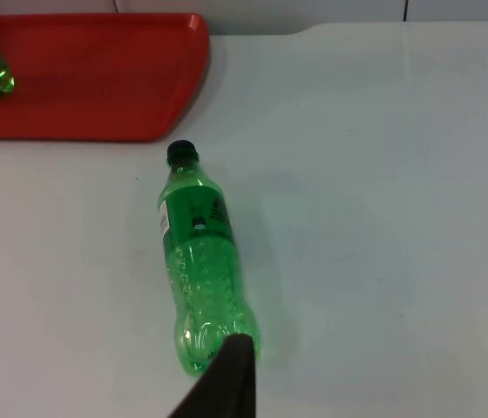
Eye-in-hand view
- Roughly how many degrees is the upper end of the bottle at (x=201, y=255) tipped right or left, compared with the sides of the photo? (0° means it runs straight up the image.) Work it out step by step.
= Ends: upper (x=184, y=140); lower (x=218, y=371)
Result: left by 8 deg
